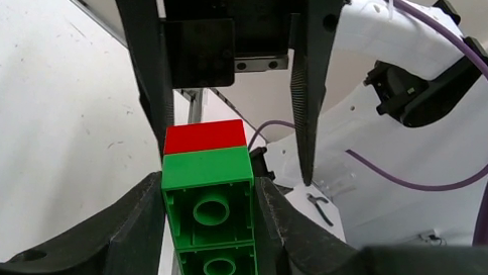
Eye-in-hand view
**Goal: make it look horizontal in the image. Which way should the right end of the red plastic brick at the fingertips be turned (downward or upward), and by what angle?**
turn it down by 6°

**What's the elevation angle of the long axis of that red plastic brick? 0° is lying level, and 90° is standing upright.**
52°

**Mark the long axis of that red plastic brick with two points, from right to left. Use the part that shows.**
(245,132) and (163,141)

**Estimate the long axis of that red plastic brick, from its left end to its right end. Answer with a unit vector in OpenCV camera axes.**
x=0.99, y=-0.10, z=0.07

